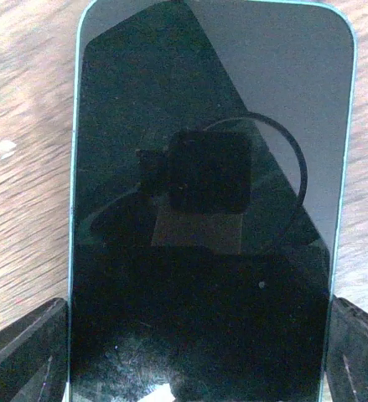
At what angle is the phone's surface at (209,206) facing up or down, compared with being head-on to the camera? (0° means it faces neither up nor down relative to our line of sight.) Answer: down by 5 deg
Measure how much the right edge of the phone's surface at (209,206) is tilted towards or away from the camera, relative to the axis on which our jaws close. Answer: 0 deg
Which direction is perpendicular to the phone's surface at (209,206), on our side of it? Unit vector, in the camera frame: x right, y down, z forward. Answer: [-0.04, 0.06, -1.00]
